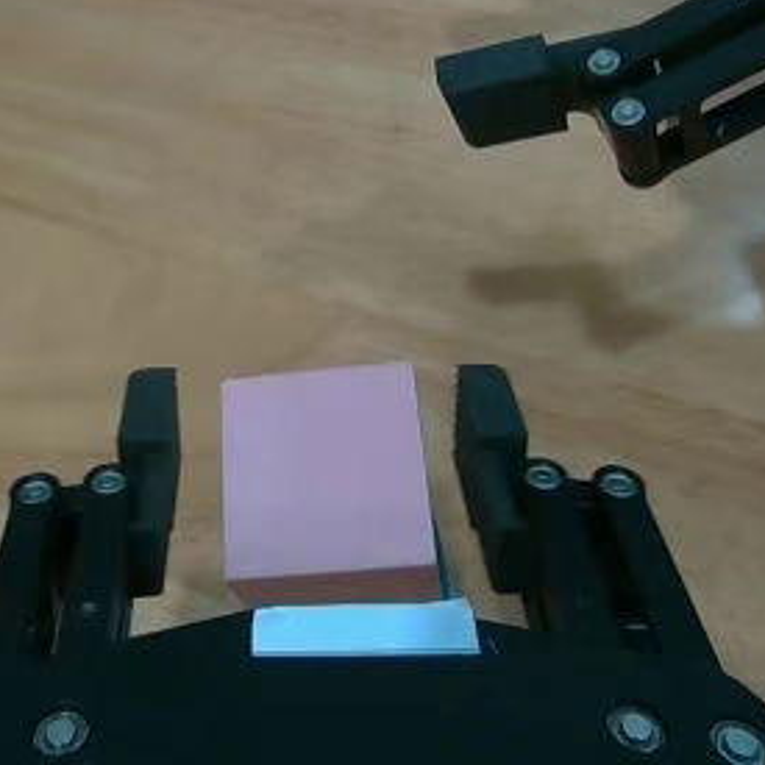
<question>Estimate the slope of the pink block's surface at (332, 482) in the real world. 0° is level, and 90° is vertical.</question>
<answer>1°</answer>
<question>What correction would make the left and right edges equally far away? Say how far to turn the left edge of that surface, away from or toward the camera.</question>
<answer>turn it toward the camera by 5°</answer>
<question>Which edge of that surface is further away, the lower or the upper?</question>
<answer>upper</answer>
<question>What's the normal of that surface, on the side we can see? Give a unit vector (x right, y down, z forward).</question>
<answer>(-0.04, -0.40, -0.92)</answer>
